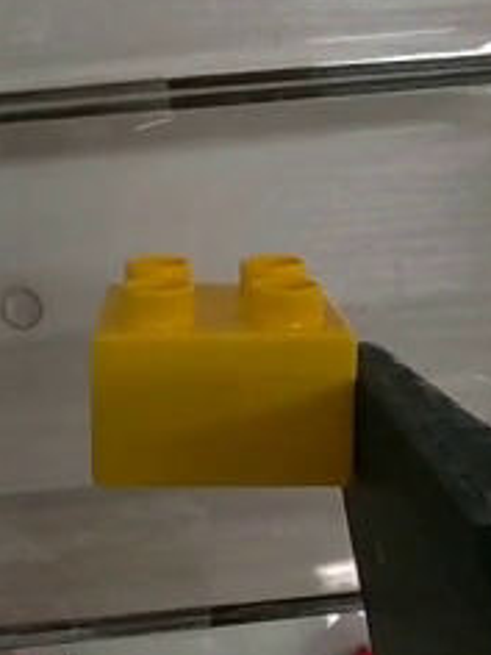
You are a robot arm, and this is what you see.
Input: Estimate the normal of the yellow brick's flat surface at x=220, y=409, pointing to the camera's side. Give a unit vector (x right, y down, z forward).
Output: x=0.10, y=0.22, z=-0.97
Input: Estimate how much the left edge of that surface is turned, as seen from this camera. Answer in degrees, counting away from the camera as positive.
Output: -5
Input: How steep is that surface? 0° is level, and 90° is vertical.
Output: 2 degrees
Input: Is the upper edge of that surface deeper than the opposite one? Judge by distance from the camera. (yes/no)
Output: no
